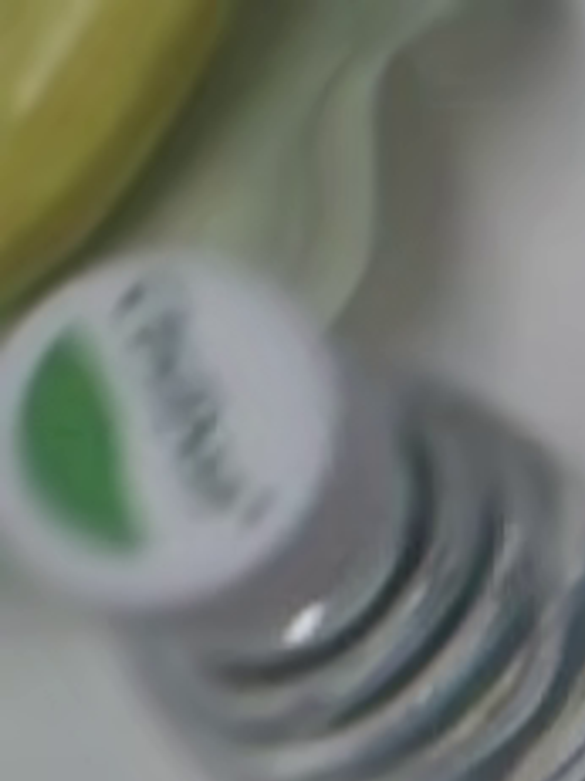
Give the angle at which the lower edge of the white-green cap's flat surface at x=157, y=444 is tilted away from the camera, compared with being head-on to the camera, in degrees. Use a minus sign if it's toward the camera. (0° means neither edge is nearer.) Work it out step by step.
Normal (right, down, forward): [-0.29, -0.31, -0.91]
Result: -17

